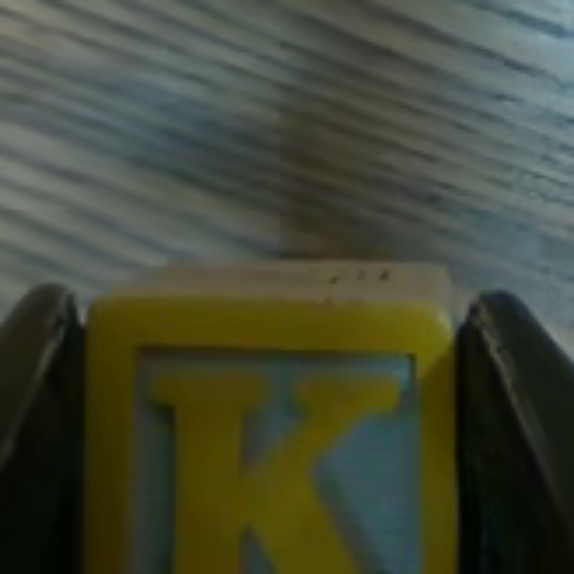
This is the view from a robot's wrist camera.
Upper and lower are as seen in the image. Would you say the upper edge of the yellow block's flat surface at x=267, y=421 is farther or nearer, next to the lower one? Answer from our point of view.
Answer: Nearer.
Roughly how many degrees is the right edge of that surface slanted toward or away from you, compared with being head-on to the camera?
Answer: Toward by 2 deg.
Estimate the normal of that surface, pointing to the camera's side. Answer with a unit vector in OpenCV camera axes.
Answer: [-0.02, 0.18, -0.98]
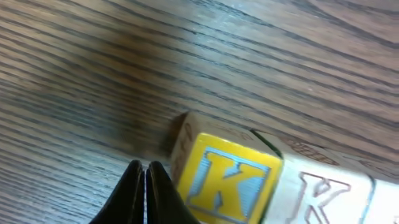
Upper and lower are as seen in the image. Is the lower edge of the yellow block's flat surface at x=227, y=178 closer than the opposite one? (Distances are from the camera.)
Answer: No.
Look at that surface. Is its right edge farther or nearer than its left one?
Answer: Farther.
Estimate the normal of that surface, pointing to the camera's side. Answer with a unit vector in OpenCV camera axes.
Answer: [0.17, 0.18, -0.97]
